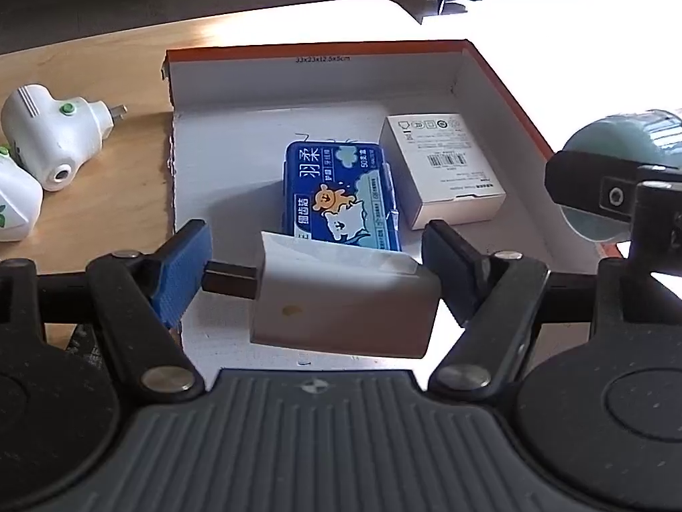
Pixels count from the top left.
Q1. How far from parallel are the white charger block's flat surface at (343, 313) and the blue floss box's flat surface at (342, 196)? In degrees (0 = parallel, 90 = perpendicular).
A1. 57°.

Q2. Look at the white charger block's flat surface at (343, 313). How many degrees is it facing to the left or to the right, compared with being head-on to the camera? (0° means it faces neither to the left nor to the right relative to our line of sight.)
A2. To the right by 3°.

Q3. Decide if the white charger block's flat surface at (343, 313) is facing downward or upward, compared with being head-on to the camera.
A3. Downward.

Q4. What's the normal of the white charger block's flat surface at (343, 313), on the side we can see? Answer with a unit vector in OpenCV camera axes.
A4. (0.04, 0.41, -0.91)

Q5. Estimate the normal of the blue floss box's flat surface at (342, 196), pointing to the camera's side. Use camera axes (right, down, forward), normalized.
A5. (0.10, -0.54, -0.84)

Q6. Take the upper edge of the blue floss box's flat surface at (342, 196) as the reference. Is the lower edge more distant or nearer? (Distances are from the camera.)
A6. Nearer.

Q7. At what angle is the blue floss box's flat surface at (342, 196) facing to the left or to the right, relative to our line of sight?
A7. To the right by 8°.

